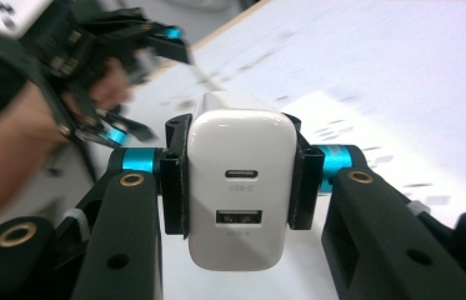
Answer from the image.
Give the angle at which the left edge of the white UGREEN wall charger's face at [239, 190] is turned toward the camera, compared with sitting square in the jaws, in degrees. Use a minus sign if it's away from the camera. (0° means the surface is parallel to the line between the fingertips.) -2
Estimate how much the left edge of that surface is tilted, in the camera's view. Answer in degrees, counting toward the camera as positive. 4
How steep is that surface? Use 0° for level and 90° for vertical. 64 degrees.
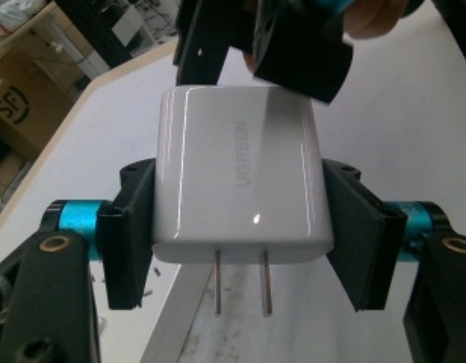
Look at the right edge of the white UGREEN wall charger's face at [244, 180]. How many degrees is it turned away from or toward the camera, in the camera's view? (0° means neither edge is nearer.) 4 degrees away from the camera.
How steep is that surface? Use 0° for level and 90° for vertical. 35 degrees.
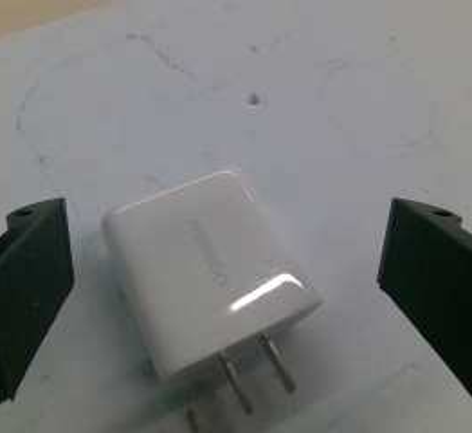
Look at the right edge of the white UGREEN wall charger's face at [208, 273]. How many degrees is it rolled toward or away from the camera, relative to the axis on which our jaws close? 3 degrees away from the camera.
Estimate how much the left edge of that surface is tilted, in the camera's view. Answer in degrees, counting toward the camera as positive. 5
